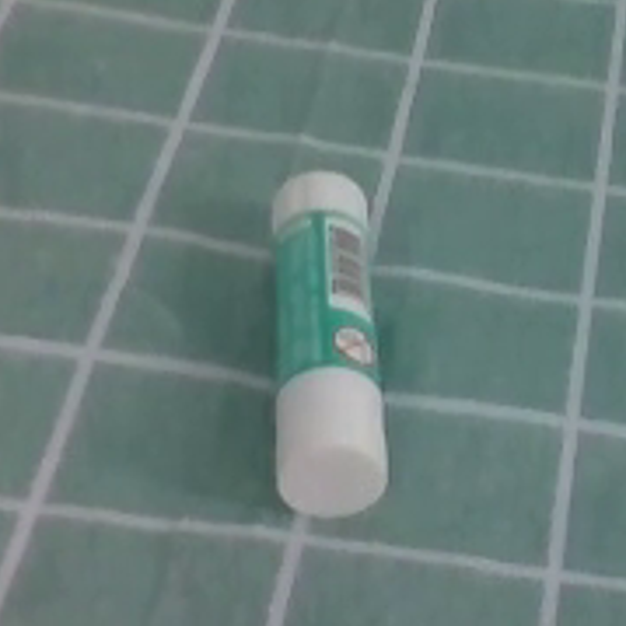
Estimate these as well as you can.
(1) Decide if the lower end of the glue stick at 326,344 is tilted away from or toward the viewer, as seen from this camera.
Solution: toward the viewer
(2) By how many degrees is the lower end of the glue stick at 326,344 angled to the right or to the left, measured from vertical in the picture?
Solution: to the right by 2°
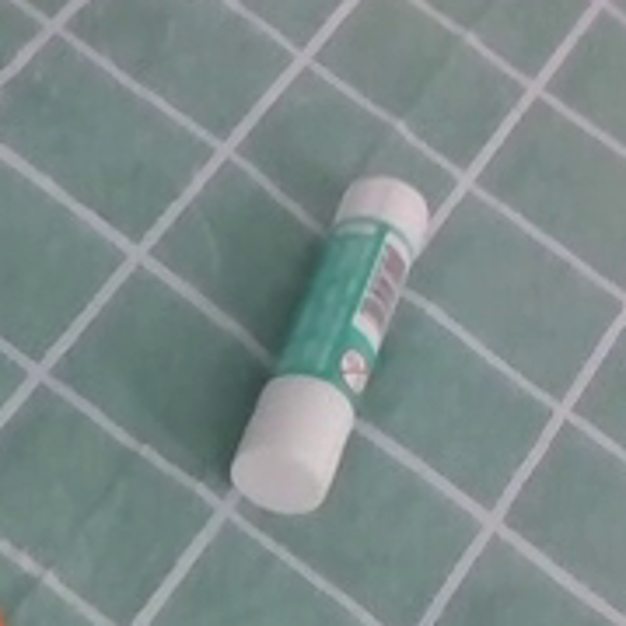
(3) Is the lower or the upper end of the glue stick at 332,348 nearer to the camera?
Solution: the lower end
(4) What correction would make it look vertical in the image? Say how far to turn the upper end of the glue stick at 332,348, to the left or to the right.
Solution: turn it to the left by 21°
